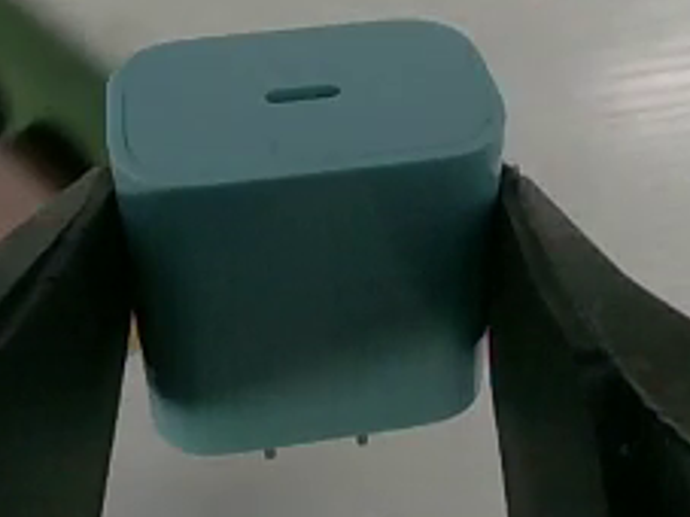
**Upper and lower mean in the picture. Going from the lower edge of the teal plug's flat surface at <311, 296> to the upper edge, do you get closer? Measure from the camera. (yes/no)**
Yes.

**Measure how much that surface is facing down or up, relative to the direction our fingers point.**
Up by 20°.

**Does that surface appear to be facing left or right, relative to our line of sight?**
Right.

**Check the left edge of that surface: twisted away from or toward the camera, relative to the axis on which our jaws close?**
Toward.

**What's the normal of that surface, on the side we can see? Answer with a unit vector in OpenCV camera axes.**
[0.13, 0.64, -0.76]

